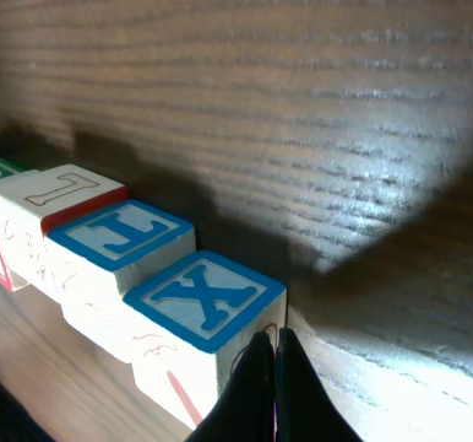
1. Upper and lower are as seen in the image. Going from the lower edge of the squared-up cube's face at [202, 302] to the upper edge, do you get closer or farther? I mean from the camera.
farther
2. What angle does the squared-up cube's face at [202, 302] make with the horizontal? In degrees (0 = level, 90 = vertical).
90 degrees
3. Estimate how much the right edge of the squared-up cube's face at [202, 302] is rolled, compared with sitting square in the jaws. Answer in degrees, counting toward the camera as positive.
-4
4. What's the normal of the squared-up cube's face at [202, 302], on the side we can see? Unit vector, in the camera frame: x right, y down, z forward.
x=0.03, y=-0.87, z=-0.49
